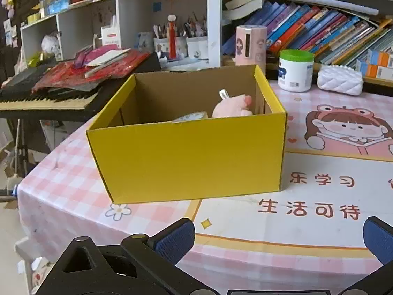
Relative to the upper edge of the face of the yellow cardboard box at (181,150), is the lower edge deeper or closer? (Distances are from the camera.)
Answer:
Deeper.
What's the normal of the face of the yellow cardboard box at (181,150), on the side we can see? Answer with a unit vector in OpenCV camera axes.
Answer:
[-0.03, 0.55, -0.83]
